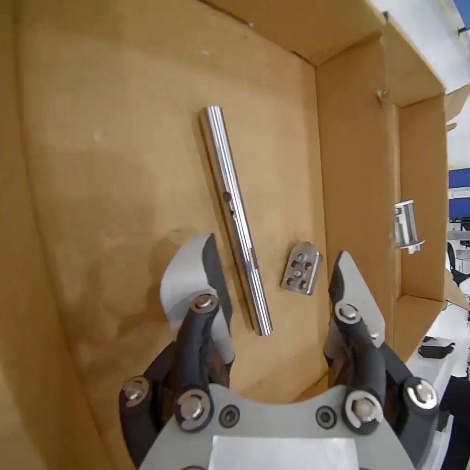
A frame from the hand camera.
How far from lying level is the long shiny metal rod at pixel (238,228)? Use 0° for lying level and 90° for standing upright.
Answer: 2°
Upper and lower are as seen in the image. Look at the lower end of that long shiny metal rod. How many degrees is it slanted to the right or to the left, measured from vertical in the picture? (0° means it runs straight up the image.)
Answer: 14° right
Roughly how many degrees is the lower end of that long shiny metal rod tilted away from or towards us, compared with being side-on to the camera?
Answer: 7° away
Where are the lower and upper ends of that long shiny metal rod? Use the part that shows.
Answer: (265,335) and (208,106)
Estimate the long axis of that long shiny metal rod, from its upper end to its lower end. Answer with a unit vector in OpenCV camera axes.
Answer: [0.24, 0.96, 0.12]
